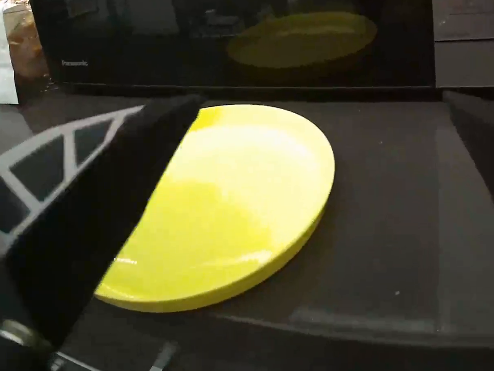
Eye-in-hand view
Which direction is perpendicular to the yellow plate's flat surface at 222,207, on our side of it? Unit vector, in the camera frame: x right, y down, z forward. [-0.22, -0.76, -0.62]
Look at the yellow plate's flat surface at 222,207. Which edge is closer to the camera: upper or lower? lower
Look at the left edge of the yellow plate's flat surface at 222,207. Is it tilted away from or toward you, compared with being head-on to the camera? away
